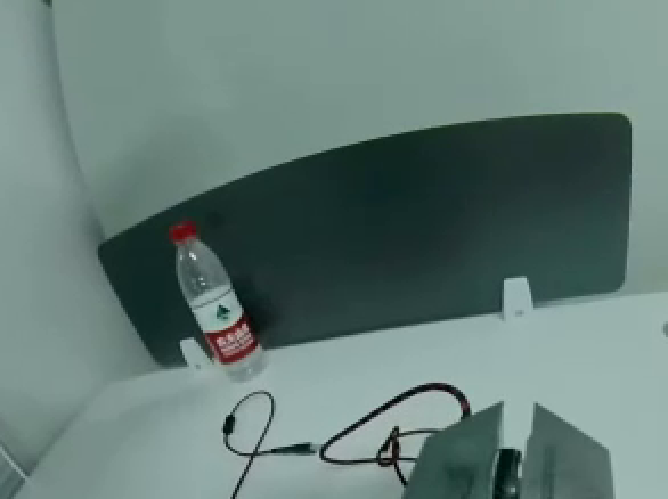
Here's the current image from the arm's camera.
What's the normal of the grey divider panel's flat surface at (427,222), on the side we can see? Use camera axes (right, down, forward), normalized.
[-0.31, 0.33, -0.89]
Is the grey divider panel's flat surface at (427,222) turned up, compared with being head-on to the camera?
No
